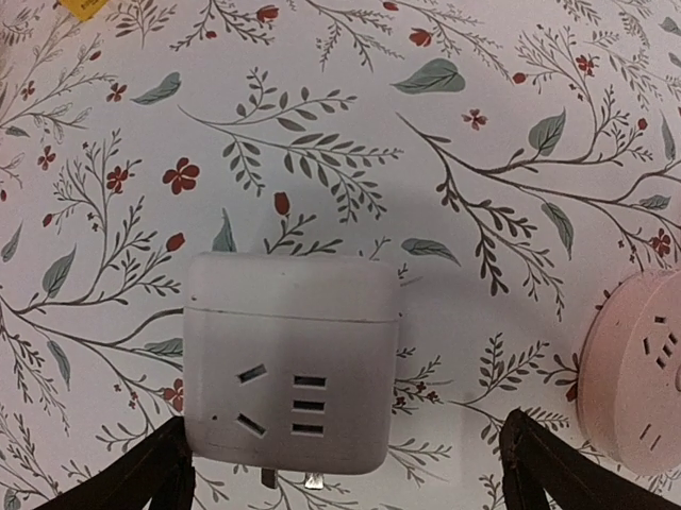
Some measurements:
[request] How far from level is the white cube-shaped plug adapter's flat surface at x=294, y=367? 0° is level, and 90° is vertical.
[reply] 2°
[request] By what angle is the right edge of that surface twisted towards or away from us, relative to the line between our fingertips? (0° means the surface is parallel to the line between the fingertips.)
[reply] 2° away
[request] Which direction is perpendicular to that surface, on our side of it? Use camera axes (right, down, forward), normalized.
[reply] x=0.02, y=-0.07, z=-1.00
